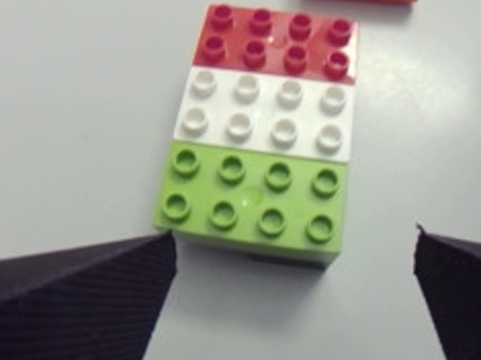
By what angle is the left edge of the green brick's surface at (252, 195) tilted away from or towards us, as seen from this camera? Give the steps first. Normal (right, down, forward): [-0.04, -0.30, -0.95]
Result: away from us by 1°
